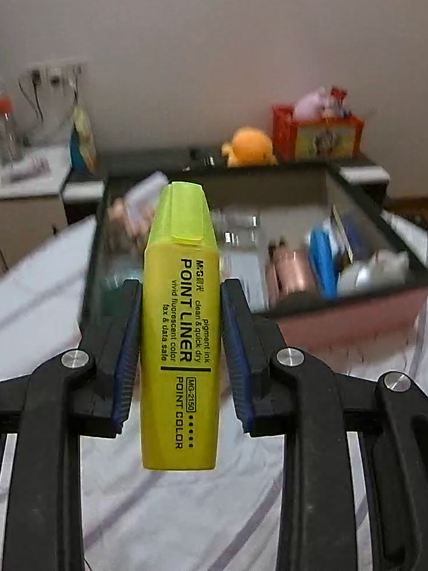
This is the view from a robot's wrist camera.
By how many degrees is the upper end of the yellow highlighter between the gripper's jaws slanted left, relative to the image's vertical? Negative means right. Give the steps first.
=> Ends: upper x=182, y=182; lower x=180, y=470
Result: 0
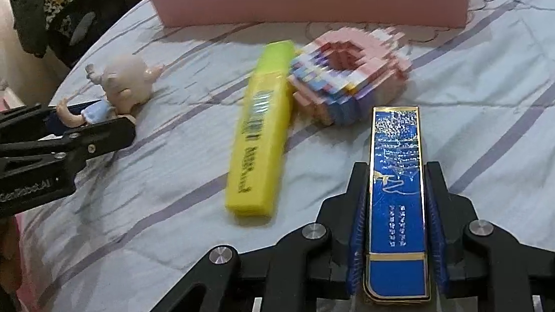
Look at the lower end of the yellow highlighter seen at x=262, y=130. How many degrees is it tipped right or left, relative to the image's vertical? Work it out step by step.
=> Ends: lower x=251, y=222; upper x=281, y=38
Result: 9 degrees left
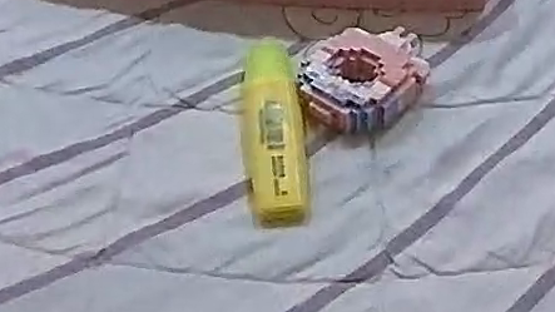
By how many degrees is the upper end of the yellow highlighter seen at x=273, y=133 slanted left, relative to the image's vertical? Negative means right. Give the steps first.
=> Ends: upper x=263, y=42; lower x=283, y=223
Result: 6
